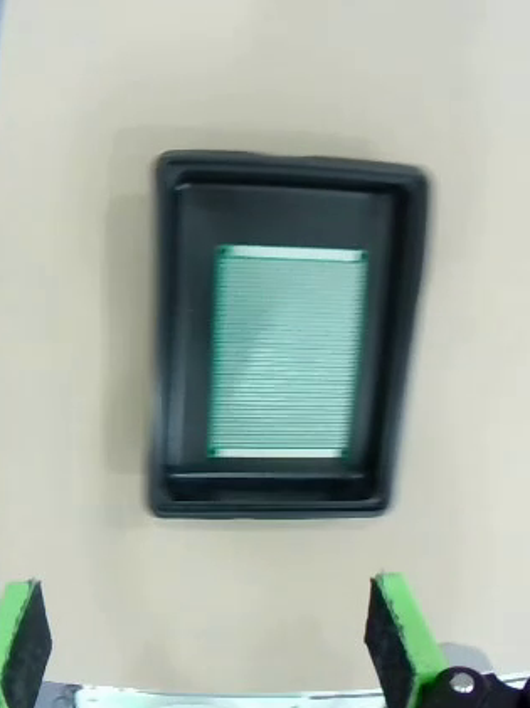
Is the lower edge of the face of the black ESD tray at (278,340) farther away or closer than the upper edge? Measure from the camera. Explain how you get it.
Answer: Normal (right, down, forward): x=0.11, y=0.24, z=-0.96
Result: Farther away
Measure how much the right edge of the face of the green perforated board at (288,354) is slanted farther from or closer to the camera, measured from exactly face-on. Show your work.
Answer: Normal (right, down, forward): x=0.10, y=0.24, z=-0.97
Result: 8° farther
